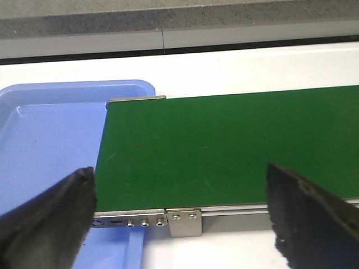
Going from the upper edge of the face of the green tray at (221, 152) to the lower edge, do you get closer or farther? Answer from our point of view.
closer
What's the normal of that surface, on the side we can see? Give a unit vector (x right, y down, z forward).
(-0.07, -0.61, -0.79)
